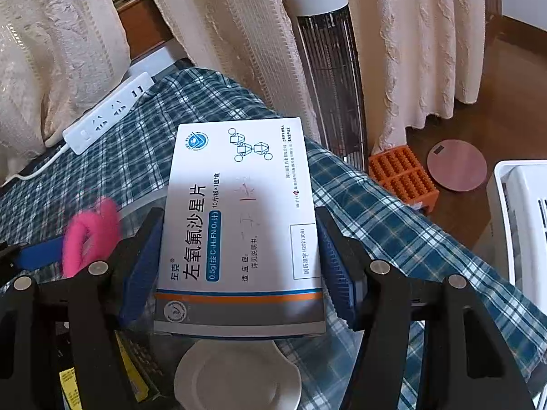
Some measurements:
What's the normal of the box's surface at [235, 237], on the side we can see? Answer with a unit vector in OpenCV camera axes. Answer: (0.01, -0.42, -0.91)
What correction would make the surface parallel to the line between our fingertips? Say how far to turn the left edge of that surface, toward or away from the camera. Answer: turn it toward the camera by 5°
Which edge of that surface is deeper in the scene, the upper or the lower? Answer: the upper edge
